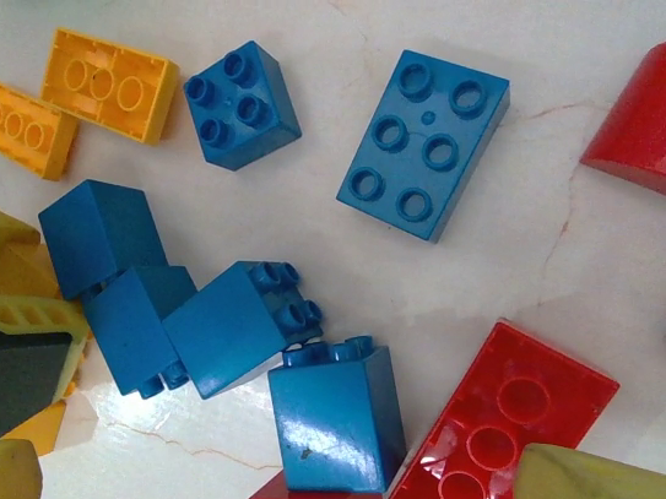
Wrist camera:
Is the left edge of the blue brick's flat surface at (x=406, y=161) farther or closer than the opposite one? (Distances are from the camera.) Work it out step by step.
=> Normal (right, down, forward): [-0.32, -0.06, -0.94]
Result: farther
